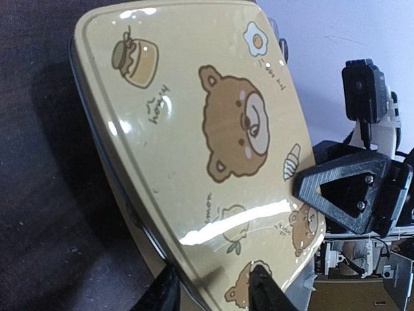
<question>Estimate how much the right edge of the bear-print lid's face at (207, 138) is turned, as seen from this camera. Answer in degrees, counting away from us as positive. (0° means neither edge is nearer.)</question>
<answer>37</answer>
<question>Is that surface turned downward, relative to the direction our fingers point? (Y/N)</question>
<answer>N</answer>
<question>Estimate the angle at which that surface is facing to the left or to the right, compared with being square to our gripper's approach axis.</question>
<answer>42 deg right</answer>
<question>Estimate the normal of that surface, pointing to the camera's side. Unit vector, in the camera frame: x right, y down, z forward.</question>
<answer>[0.60, -0.05, -0.80]</answer>
